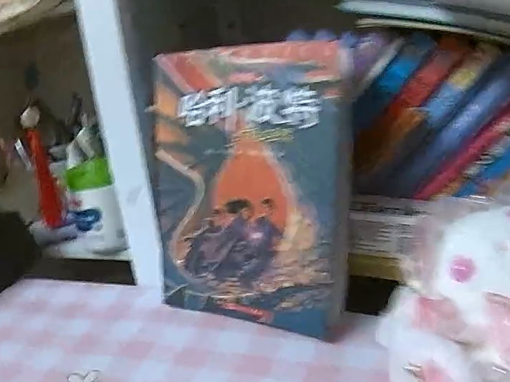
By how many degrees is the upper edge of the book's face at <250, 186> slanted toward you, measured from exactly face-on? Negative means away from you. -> 6
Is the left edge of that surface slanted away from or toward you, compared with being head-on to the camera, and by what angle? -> 31° away
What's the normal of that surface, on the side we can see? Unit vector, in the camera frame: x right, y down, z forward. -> (-0.51, 0.09, -0.86)
